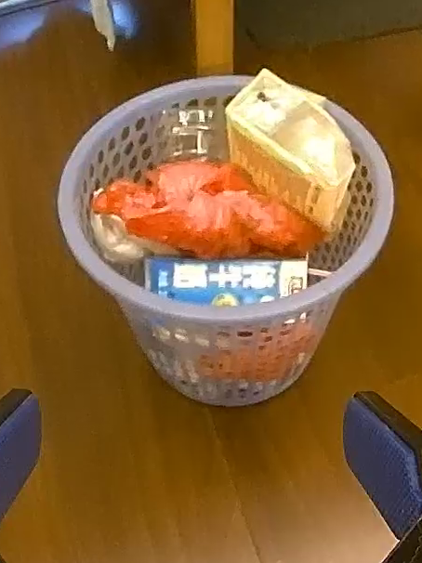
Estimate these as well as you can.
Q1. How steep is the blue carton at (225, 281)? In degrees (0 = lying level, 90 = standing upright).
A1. 13°.

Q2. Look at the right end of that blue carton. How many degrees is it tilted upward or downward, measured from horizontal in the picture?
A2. 0°.

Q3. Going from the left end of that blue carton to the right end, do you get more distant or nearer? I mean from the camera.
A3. More distant.

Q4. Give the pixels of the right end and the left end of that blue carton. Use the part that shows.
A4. (308, 281) and (143, 282)

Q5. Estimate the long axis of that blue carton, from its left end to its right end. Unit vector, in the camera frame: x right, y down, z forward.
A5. x=0.97, y=-0.01, z=0.23

